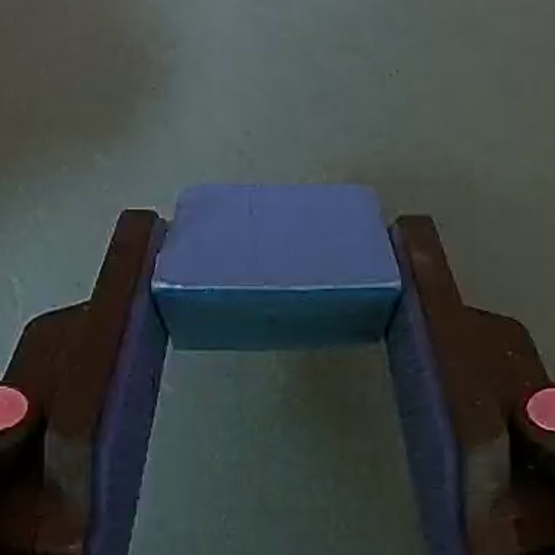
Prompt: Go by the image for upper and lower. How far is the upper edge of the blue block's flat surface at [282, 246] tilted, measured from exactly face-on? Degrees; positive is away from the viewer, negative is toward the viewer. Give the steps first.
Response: Normal (right, down, forward): (0.00, -0.80, -0.59)
Result: 56

